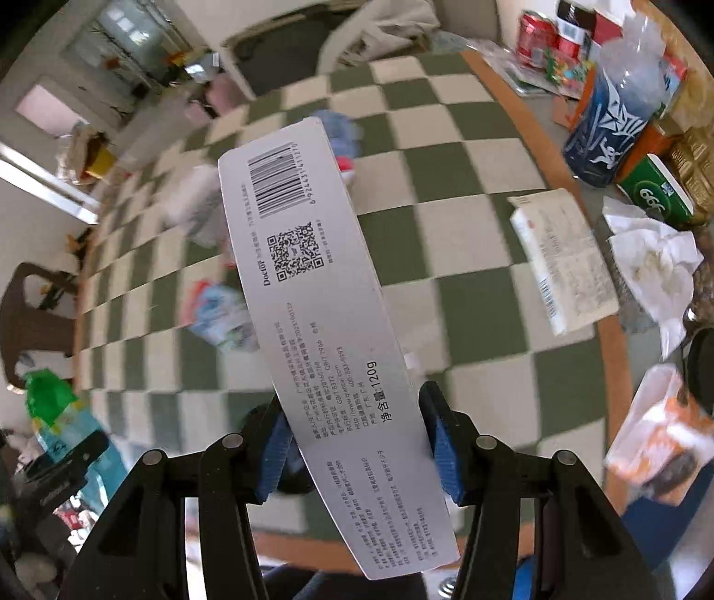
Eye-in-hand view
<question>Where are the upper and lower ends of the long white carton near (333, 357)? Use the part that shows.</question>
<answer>(263, 130) and (421, 574)</answer>
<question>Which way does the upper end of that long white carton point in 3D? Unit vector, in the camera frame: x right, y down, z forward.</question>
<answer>x=-0.32, y=-0.94, z=0.06</answer>
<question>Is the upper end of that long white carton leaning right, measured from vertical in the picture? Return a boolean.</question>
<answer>false</answer>
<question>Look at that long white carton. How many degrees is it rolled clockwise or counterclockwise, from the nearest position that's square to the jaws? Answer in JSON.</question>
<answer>{"direction": "counterclockwise", "degrees": 20}</answer>
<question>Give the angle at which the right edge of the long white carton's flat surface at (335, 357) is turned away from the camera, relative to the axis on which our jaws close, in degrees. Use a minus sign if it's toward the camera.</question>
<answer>-2</answer>
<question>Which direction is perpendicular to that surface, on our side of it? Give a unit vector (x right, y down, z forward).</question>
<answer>x=-0.03, y=-0.05, z=-1.00</answer>
